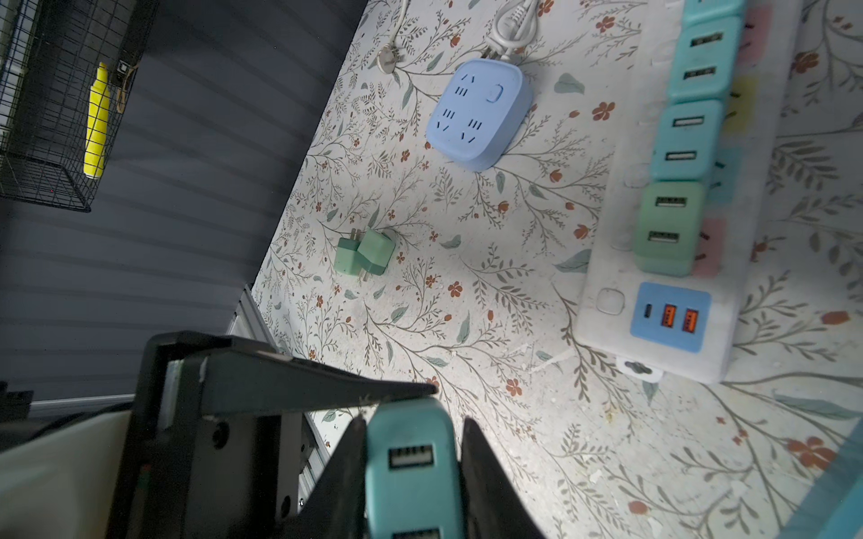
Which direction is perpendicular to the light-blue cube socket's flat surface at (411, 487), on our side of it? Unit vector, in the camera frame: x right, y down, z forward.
[0.13, -0.31, -0.94]
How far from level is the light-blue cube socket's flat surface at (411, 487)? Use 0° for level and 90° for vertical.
45°
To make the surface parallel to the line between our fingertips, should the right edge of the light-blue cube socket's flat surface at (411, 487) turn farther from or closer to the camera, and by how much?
turn it 4° closer to the camera
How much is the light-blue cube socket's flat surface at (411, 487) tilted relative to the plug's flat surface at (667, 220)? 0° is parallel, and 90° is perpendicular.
46°
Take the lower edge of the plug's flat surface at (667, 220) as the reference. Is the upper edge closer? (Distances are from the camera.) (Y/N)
N
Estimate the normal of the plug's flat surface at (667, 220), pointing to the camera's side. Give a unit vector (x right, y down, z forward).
[-0.62, -0.17, -0.77]
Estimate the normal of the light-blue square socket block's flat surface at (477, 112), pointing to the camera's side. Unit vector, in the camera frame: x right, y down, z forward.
[-0.60, -0.18, -0.78]
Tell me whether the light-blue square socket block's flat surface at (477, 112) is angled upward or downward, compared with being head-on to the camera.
upward
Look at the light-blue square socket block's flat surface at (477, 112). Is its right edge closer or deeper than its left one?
closer
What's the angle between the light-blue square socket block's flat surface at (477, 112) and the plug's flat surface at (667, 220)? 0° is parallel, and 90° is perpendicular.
1°
